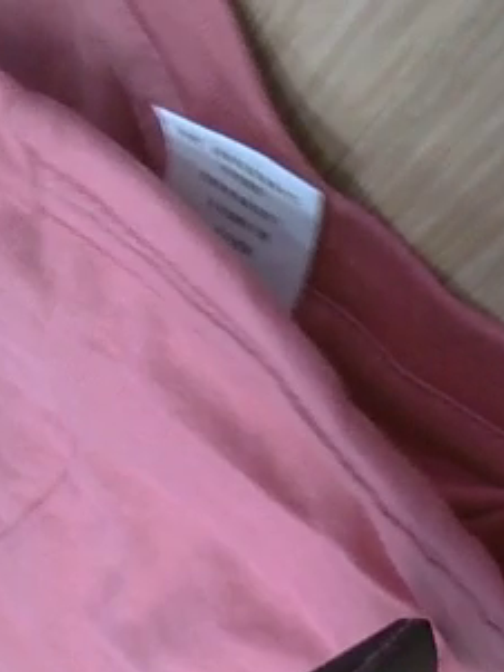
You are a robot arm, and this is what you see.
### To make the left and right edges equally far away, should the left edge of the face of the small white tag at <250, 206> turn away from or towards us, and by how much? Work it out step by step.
Normal (right, down, forward): x=-0.60, y=0.30, z=-0.74
Result: turn it towards us by 38°

